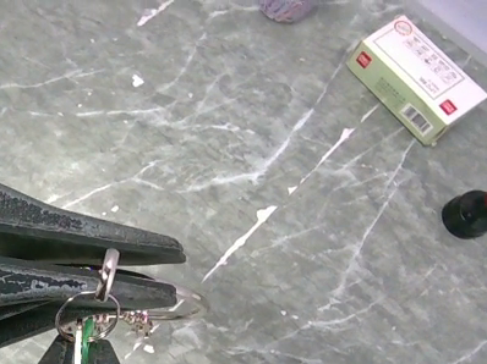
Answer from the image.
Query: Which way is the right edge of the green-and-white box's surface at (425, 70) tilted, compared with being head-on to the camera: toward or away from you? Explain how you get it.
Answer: Normal (right, down, forward): x=0.25, y=-0.45, z=-0.86
Result: away from me
